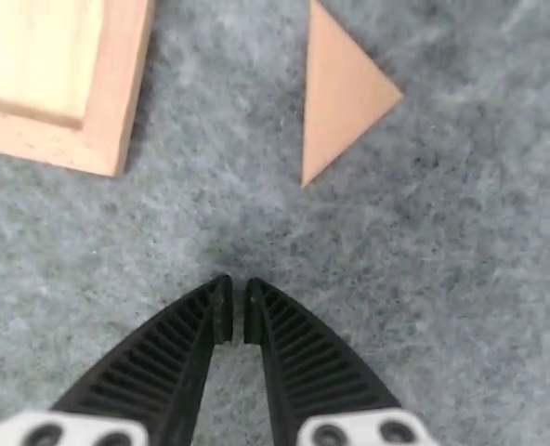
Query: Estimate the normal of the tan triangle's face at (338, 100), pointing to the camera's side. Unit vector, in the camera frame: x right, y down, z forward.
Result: (0.03, 0.17, -0.98)
